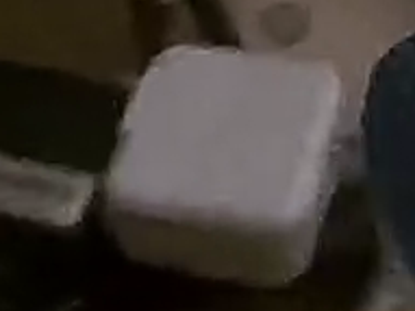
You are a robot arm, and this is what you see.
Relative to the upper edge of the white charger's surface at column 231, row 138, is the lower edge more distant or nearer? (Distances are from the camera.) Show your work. Normal (right, down, forward): [-0.02, -0.47, -0.88]
Result: Nearer
